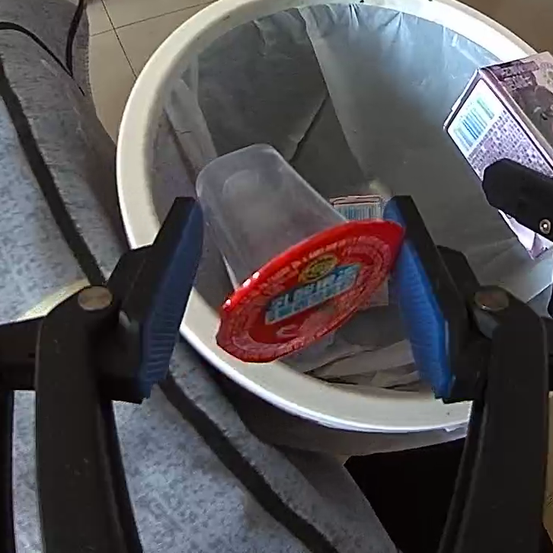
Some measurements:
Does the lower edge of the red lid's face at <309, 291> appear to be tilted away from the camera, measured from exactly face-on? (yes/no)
Yes.
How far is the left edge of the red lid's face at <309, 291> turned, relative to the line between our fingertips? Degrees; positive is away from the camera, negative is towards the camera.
-27
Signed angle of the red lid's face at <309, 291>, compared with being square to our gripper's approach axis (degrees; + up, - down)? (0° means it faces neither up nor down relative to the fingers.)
-18
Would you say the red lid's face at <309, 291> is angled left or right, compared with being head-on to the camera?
Right.
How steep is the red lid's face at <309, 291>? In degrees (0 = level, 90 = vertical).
73 deg.
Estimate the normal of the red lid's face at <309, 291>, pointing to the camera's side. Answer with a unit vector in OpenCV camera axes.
(0.44, 0.75, -0.50)
